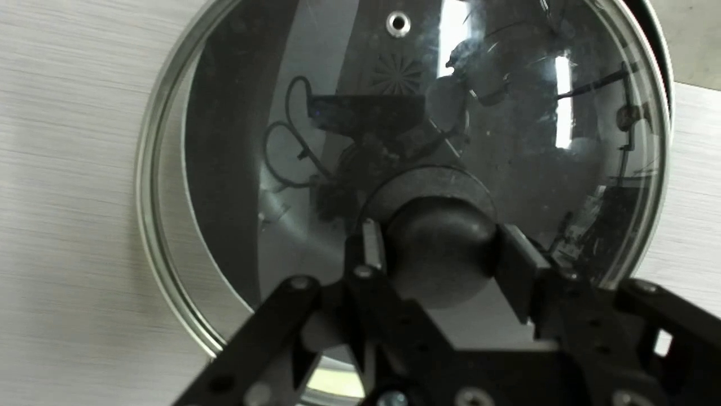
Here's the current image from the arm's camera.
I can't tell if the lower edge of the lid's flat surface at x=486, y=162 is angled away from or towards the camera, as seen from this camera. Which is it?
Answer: Away from the camera
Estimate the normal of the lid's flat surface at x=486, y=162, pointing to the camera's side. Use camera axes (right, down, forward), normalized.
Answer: x=0.06, y=0.29, z=-0.95
